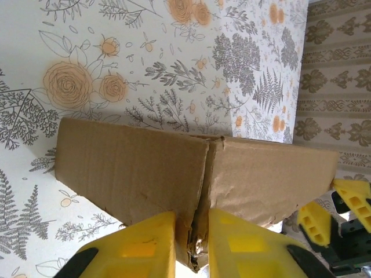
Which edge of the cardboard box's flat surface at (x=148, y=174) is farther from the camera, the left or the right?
left
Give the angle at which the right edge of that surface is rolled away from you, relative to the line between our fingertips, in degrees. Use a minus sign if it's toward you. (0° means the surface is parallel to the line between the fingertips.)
-41
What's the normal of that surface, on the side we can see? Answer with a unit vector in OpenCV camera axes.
x=-0.68, y=-0.03, z=-0.74
